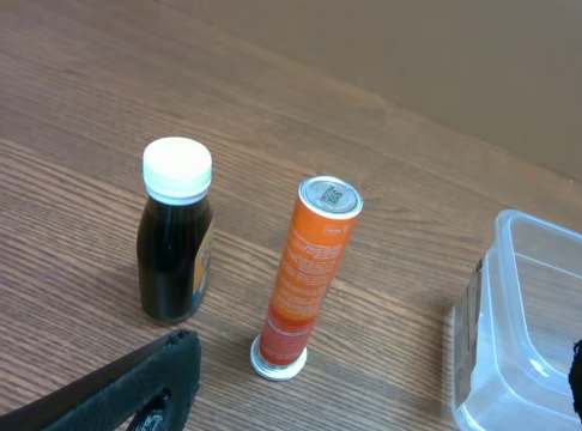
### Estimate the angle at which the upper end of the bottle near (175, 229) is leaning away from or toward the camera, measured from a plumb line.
away from the camera by 5°

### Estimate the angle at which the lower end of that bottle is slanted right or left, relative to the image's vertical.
left by 2°

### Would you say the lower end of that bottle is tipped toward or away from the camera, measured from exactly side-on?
away from the camera

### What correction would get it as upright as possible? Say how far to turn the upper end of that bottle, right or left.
turn it left by 1°

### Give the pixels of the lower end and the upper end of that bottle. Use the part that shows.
(171, 324) and (179, 137)

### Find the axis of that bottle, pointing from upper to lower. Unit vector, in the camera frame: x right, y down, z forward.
x=-0.19, y=0.78, z=0.60

